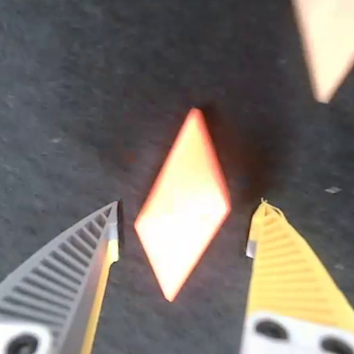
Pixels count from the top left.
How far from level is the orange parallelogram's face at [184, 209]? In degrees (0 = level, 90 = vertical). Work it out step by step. Normal (right, down, forward): x=-0.20, y=0.39, z=-0.90
Up: x=-0.17, y=0.43, z=-0.89
Result: 3°
